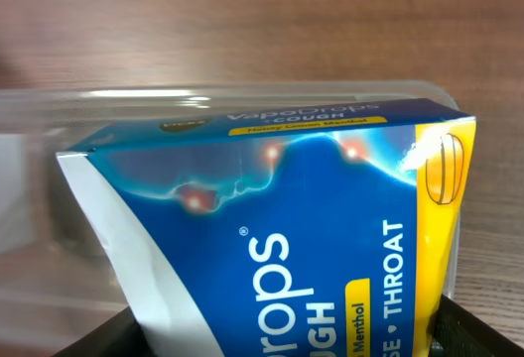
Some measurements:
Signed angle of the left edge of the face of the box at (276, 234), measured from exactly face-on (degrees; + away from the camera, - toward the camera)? 1
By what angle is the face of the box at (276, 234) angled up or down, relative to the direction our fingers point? Up by 10°
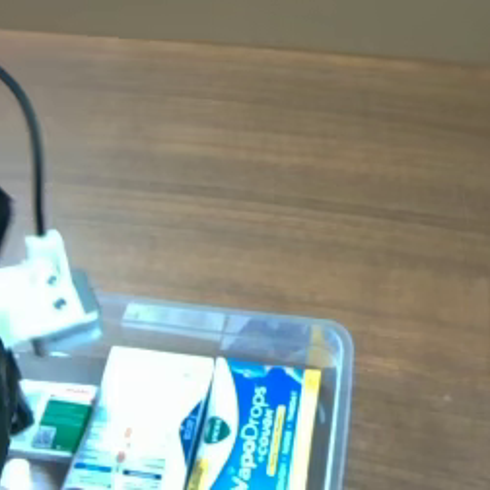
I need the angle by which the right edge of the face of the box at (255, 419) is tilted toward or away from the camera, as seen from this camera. Toward by 1°
